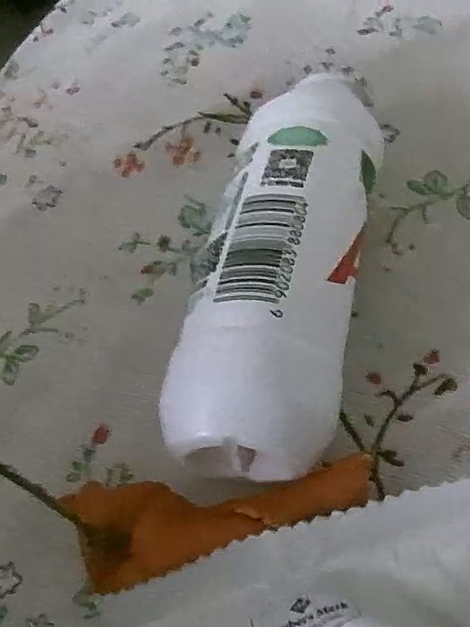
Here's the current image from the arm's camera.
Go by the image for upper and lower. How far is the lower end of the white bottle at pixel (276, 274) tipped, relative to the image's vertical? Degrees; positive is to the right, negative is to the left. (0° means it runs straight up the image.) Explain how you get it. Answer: Ends: lower (239, 481); upper (332, 73)
Result: -13
